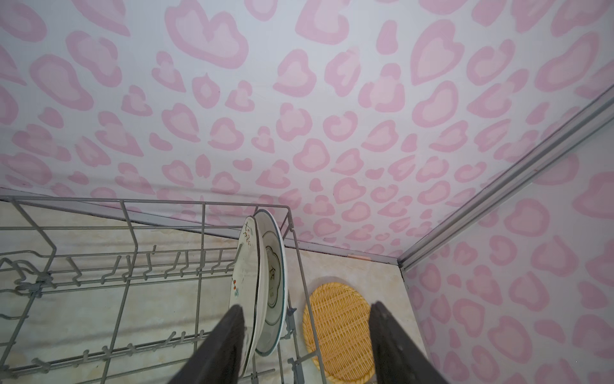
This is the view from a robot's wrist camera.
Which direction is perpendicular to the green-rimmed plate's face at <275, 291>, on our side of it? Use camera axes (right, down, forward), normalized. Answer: (-0.79, -0.08, -0.60)
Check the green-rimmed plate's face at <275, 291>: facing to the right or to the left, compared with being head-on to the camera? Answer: left
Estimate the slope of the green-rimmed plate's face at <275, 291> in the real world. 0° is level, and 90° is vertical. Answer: 80 deg
